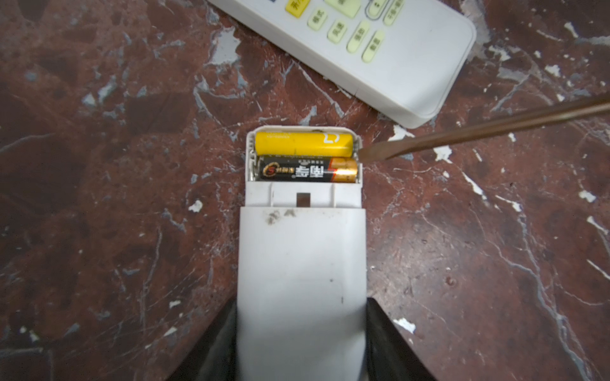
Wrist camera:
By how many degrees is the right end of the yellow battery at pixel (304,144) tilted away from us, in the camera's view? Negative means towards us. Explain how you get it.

Ends: right (353,145); left (255,143)
Axis, left to right (right, down, forward): [1.00, 0.02, 0.00]
Result: 0

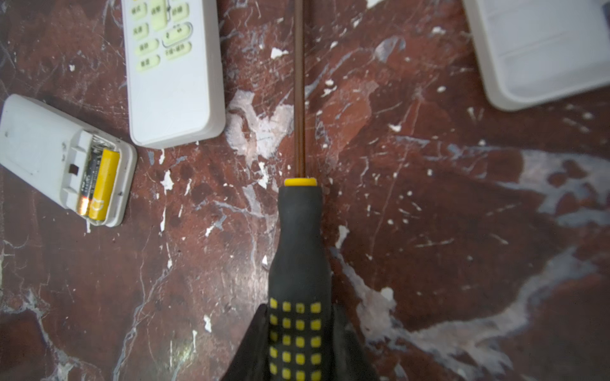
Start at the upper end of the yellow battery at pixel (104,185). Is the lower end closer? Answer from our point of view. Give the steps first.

Ends: lower (97,220); upper (112,150)
Axis, upper to lower (right, down, forward): [-0.32, 0.94, 0.09]
Result: no

